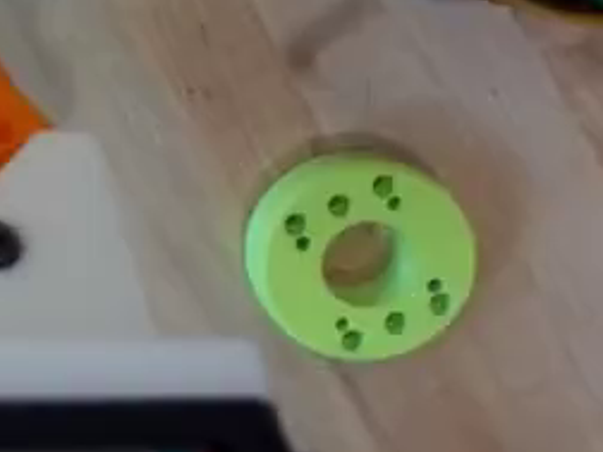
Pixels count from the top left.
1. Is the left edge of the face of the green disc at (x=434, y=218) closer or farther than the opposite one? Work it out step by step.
Normal (right, down, forward): [0.38, 0.27, -0.89]
Result: Closer
